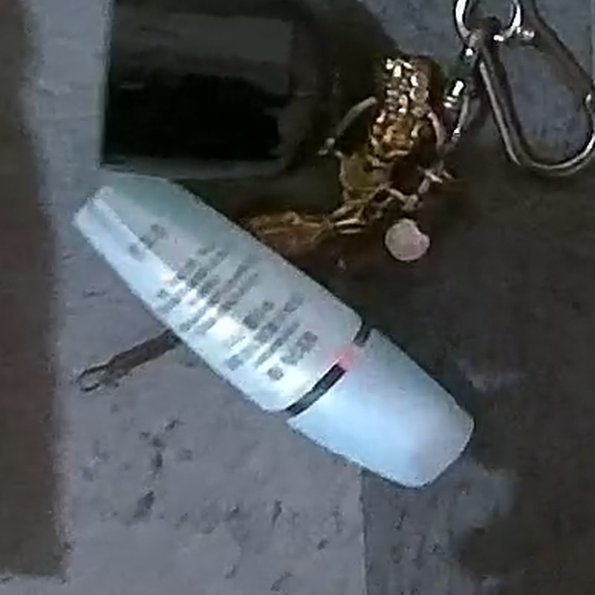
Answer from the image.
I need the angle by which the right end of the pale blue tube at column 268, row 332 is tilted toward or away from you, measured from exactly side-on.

away from me by 7°

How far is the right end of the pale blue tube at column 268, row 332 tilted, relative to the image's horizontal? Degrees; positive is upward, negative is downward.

-39

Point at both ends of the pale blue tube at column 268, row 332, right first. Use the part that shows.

column 450, row 466 and column 97, row 180

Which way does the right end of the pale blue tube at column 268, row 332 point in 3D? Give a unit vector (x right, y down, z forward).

(0.74, 0.66, 0.12)

